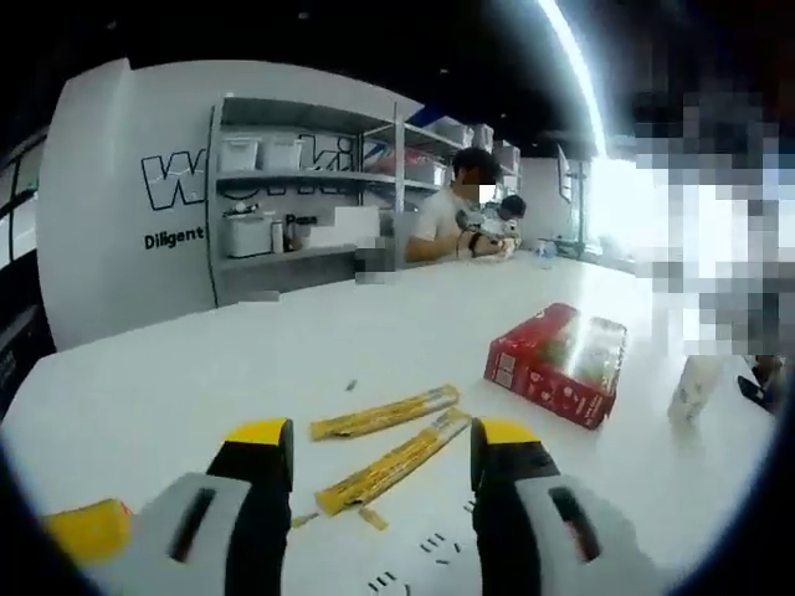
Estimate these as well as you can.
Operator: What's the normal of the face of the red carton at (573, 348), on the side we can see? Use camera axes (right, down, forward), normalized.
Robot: [0.02, -0.95, -0.31]
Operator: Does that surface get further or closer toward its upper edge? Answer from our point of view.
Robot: further
